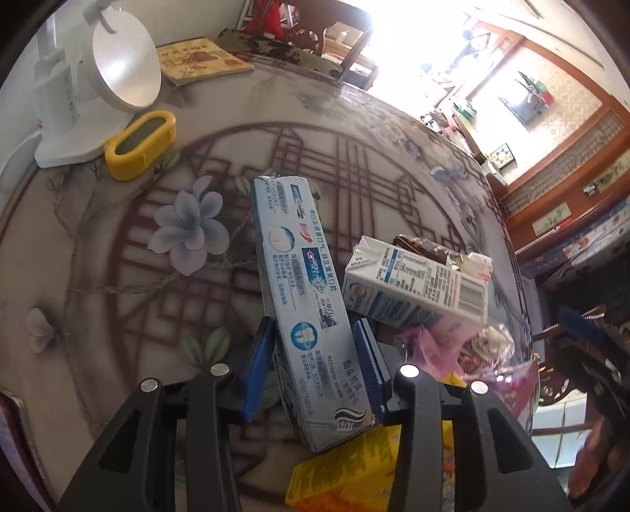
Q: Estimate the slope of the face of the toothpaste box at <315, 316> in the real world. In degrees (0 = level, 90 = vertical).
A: 2 degrees
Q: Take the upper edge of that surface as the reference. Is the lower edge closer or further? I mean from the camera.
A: Closer
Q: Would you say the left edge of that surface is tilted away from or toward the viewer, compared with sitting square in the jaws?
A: Toward
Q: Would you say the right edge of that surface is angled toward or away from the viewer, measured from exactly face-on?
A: Away
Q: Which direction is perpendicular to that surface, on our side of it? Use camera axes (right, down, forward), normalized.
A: [0.37, -0.39, -0.85]
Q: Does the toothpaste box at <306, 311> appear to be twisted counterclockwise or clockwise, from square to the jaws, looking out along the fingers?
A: CCW
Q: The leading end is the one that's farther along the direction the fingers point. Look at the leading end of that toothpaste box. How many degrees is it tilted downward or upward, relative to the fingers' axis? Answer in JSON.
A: {"direction": "up", "degrees": 58}
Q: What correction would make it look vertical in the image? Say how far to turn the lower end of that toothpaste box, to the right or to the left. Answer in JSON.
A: {"turn": "left", "degrees": 13}
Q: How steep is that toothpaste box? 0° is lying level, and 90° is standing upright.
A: 2 degrees
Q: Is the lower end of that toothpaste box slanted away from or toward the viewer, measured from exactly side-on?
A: Toward
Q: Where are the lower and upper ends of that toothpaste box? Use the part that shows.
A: <340, 447> and <276, 173>
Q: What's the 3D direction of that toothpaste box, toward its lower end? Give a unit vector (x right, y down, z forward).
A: [0.23, 0.92, -0.31]
